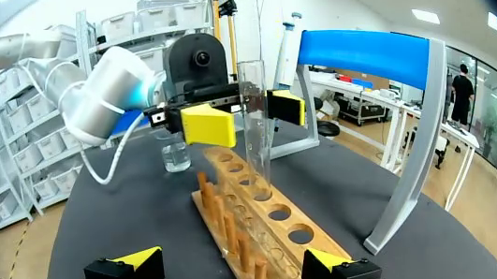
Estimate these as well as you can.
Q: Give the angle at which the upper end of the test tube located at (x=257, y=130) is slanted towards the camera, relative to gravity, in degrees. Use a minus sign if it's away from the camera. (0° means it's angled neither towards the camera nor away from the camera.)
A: 1
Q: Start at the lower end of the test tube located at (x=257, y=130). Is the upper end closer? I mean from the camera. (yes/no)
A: yes
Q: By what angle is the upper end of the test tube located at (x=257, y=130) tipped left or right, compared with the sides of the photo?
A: 5° left
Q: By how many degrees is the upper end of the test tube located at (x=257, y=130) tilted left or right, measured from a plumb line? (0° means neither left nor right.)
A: 2° left
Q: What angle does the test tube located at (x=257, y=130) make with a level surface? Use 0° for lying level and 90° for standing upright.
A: 88°
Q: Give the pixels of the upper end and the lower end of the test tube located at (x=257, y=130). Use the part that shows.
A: (x=250, y=60) and (x=261, y=200)
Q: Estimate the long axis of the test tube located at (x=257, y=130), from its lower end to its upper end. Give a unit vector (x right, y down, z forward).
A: (-0.09, -0.90, -0.42)
